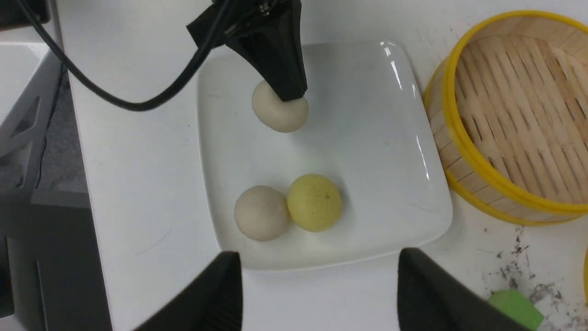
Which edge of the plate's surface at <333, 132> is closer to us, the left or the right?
left
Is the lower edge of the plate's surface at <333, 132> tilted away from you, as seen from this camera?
nope
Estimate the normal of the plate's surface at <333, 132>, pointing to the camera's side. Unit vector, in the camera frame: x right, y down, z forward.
[0.08, -0.34, -0.94]
